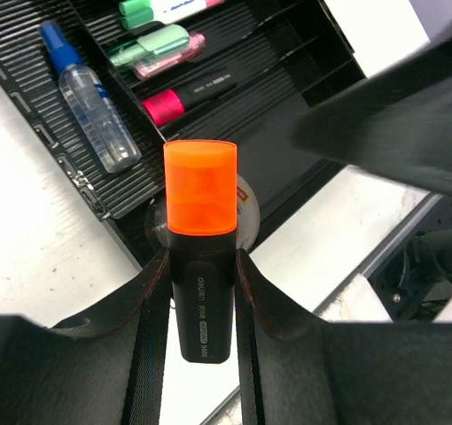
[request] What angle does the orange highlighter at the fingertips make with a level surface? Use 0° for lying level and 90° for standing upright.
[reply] 27 degrees
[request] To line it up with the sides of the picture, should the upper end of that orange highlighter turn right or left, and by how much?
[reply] turn it right by 2 degrees
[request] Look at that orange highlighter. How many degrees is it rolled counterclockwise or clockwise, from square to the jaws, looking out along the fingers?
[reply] counterclockwise by 2 degrees
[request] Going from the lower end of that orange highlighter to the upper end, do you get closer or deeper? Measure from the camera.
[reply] closer
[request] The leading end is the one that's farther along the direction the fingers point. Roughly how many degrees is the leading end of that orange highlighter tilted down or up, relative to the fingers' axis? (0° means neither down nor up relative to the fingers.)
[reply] up by 65 degrees
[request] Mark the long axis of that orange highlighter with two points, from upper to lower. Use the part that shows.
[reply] (198,140) and (206,363)
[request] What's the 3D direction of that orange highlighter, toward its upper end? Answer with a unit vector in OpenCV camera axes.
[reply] x=-0.01, y=-0.93, z=-0.38
